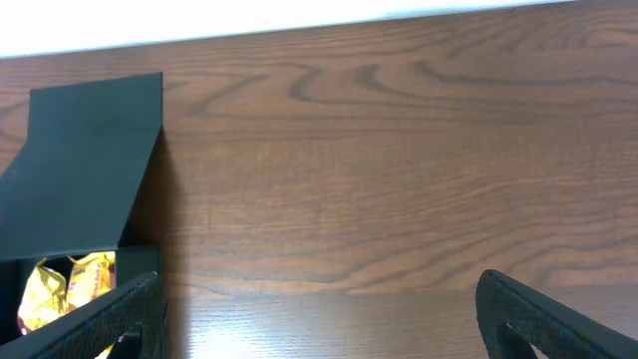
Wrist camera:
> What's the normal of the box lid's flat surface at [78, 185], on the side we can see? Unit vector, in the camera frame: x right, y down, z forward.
x=-0.11, y=-0.60, z=-0.79
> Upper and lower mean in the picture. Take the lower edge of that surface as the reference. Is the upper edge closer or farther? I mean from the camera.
farther
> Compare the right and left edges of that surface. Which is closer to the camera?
the right edge
